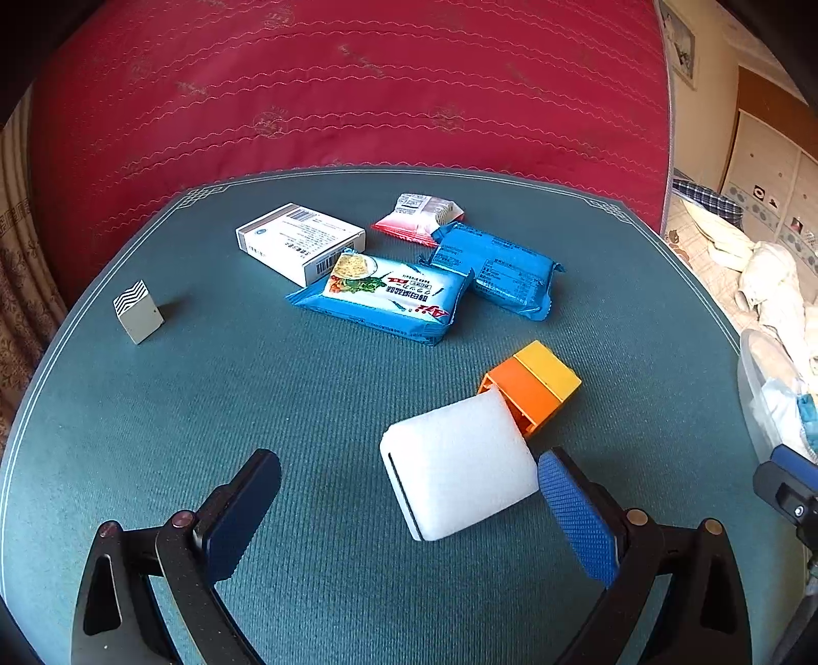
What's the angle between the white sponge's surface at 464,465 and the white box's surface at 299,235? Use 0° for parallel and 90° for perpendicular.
16°
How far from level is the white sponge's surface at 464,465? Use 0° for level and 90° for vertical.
16°
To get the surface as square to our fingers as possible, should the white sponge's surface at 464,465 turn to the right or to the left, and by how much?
Turn it 12° left
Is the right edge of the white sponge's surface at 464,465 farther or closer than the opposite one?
Farther
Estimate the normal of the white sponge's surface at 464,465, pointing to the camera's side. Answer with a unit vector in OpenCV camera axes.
[0.17, -0.48, -0.86]
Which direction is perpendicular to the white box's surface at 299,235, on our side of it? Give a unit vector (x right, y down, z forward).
[0.06, -0.69, -0.72]
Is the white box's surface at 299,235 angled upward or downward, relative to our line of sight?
Up
